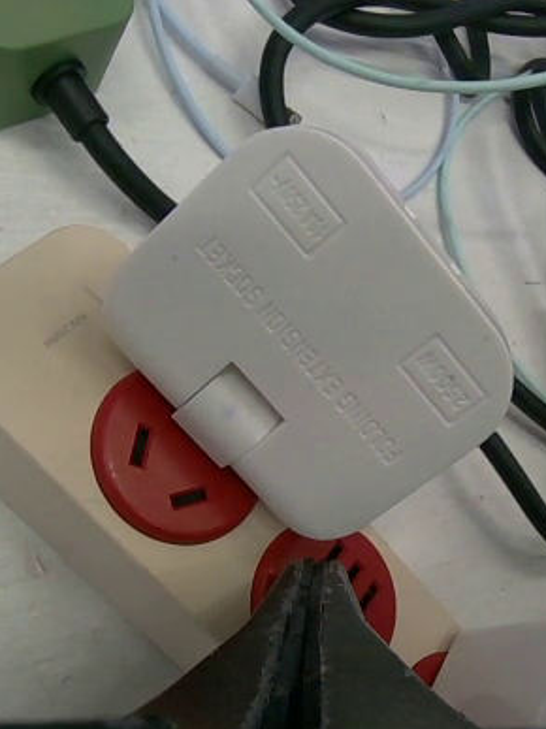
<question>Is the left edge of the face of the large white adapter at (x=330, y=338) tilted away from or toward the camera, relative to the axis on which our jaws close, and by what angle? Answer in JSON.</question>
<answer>{"direction": "away", "degrees": 7}</answer>
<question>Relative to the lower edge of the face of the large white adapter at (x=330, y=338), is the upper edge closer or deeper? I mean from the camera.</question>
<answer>closer</answer>
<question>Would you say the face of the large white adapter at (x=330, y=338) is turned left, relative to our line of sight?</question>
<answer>yes</answer>
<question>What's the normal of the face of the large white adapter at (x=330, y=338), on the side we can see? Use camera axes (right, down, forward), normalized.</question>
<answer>[-0.21, 0.26, -0.94]</answer>
